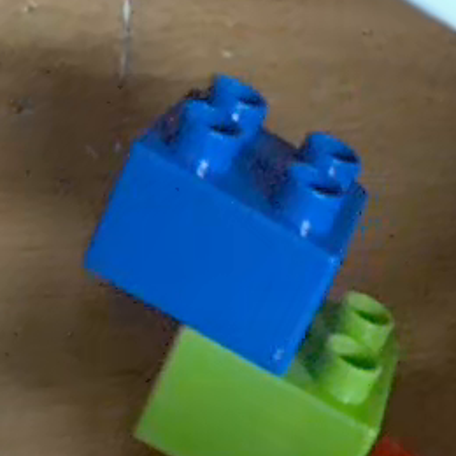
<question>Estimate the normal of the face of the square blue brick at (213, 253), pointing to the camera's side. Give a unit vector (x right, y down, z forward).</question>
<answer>[-0.20, 0.25, -0.95]</answer>
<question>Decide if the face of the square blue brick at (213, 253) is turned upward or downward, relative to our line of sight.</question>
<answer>down</answer>
